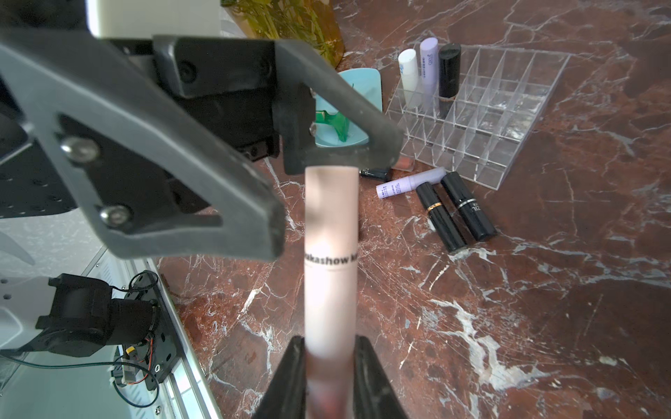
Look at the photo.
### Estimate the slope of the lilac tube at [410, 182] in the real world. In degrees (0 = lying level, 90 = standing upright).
2 degrees

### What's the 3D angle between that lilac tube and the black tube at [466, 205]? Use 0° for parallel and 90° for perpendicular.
80 degrees

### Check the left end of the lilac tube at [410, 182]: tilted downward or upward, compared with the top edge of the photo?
down

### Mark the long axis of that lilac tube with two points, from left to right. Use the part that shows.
[377, 193] and [446, 171]

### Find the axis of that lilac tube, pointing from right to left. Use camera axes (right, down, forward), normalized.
[-0.92, 0.27, 0.27]

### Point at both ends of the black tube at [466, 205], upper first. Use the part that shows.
[446, 174] and [488, 238]

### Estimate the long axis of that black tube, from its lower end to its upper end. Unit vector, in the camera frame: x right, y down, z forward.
[-0.27, -0.81, 0.51]

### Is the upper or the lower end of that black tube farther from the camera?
upper

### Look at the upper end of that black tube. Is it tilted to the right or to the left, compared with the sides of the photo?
left

